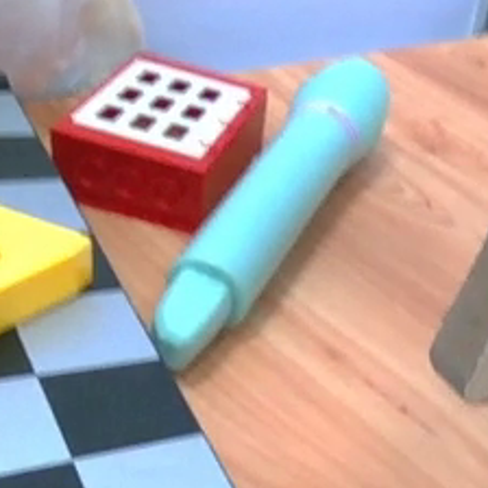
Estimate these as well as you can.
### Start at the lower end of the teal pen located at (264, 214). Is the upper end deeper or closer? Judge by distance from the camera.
deeper

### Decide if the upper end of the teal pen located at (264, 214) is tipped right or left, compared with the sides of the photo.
right

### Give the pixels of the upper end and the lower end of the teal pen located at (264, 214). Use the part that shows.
(376, 68) and (155, 356)

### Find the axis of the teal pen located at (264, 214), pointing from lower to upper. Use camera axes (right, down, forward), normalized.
[0.39, -0.51, 0.76]

